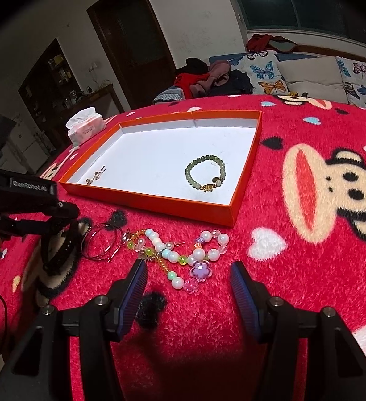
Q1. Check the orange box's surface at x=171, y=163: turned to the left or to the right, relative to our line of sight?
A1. To the left.

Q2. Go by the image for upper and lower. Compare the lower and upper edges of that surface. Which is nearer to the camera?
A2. The lower edge.

